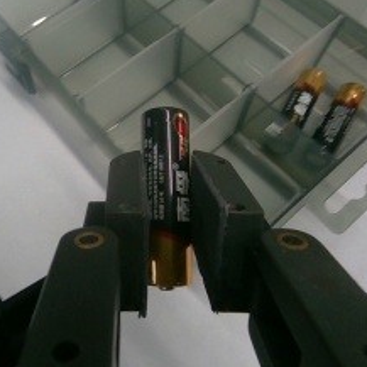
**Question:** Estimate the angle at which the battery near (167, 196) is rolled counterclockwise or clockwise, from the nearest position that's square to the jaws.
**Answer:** 2 degrees counterclockwise

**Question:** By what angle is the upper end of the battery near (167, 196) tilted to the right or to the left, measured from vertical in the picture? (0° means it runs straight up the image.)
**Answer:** 3 degrees to the left

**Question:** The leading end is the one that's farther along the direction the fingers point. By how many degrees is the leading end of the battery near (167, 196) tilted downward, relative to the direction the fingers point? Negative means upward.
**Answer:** -56

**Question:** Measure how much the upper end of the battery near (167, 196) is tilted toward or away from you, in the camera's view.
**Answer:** 12 degrees away from me

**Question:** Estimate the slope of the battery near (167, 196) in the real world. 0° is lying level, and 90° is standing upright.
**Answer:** 6 degrees

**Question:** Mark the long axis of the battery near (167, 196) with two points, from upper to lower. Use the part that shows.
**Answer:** (163, 107) and (172, 288)

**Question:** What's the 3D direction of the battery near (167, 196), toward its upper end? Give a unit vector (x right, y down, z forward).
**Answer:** x=-0.06, y=-0.97, z=0.23

